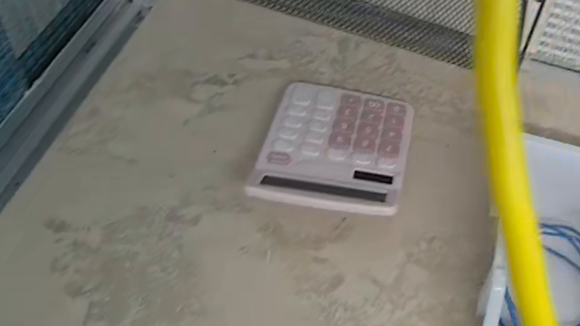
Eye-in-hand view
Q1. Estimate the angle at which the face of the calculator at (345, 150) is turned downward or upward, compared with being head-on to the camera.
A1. 45 degrees up.

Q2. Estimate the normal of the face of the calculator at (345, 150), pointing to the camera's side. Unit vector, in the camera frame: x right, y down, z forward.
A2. (0.02, -0.69, -0.73)

